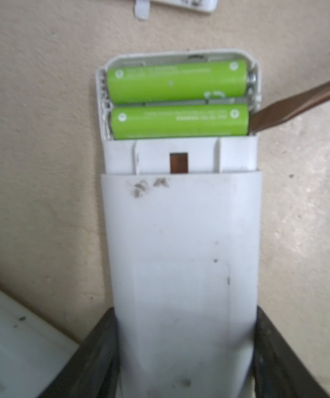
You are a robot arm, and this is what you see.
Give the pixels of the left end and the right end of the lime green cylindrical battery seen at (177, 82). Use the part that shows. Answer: (107, 88) and (247, 77)
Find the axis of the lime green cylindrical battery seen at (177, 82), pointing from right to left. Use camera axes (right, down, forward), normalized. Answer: [-0.99, 0.05, 0.13]
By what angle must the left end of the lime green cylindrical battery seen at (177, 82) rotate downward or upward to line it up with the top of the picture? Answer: turn it 4° upward
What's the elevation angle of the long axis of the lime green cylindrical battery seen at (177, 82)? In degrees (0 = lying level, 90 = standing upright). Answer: 1°
